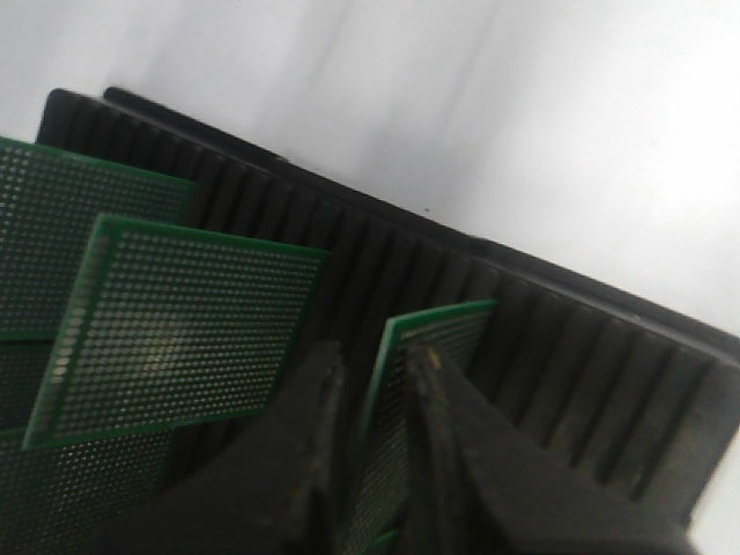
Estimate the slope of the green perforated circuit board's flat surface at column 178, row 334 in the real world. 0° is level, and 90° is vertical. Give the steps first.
Normal (right, down, forward): [0.72, 0.35, -0.60]
Up: [-0.26, -0.04, -0.97]
Result: 67°

